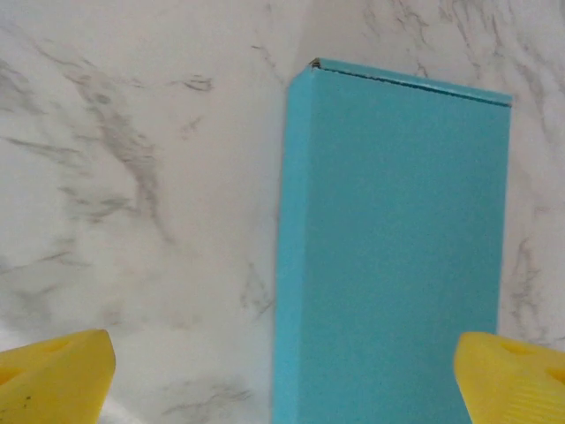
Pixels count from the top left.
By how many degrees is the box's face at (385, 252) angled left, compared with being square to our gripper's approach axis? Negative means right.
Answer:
-21
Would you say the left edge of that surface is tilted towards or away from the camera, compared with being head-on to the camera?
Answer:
Towards
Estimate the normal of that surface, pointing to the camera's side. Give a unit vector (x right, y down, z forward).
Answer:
(0.32, 0.02, -0.95)
